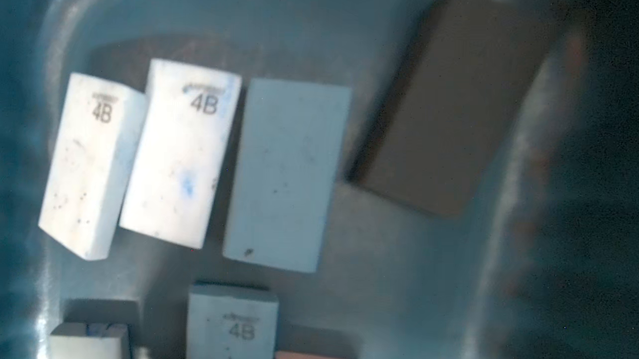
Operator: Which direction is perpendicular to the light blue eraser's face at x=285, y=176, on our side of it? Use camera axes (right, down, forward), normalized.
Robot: [0.26, 0.06, -0.96]
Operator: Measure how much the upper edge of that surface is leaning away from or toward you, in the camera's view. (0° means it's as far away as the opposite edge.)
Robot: toward me by 3°
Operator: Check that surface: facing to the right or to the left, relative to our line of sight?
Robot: to the right
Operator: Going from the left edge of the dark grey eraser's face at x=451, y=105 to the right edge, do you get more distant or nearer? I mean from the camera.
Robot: more distant
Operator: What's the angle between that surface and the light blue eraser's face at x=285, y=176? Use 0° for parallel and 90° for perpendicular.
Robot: 2°
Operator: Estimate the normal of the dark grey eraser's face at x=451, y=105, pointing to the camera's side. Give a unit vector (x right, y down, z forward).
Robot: [0.24, 0.03, -0.97]
